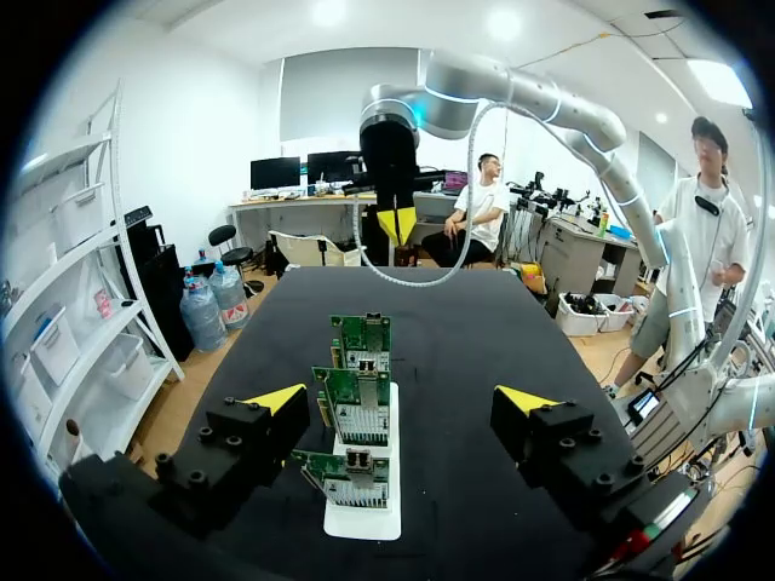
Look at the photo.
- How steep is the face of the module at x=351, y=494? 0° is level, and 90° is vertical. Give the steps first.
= Normal (right, down, forward): [0.03, 0.41, -0.91]
Up: [0.01, -0.87, -0.49]
Result: 85°.
